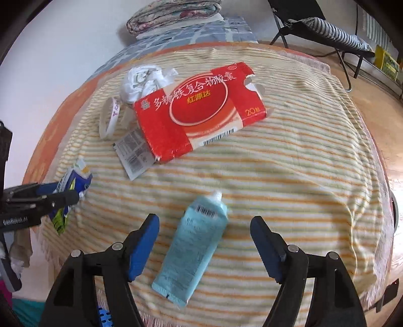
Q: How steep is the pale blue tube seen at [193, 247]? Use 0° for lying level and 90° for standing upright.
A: 8°
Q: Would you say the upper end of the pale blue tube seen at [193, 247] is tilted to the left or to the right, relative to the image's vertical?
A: right
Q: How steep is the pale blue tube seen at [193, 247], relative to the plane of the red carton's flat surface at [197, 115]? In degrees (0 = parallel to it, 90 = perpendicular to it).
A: 8°
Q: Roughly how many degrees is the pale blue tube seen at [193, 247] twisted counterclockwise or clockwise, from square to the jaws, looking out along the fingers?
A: 26° CW
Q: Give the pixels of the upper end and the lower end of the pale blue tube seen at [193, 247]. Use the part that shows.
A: [218, 191] and [167, 300]
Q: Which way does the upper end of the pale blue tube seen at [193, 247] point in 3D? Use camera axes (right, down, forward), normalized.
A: (0.40, -0.88, 0.24)
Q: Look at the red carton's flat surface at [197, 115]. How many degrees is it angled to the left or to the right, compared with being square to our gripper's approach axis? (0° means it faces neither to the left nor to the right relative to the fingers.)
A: 4° right
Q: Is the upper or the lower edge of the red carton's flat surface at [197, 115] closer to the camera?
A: lower
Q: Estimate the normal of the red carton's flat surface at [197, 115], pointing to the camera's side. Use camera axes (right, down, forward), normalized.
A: (0.06, -0.09, -0.99)
